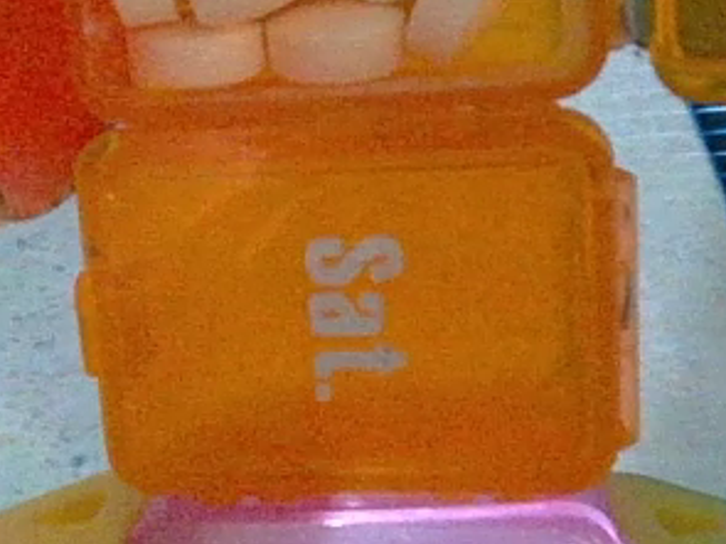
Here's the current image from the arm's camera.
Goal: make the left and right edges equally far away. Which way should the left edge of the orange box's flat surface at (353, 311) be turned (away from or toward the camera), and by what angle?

turn it toward the camera by 9 degrees

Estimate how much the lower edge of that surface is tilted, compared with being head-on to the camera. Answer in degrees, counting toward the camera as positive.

-18

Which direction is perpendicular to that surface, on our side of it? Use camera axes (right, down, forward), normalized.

[-0.13, 0.26, -0.96]

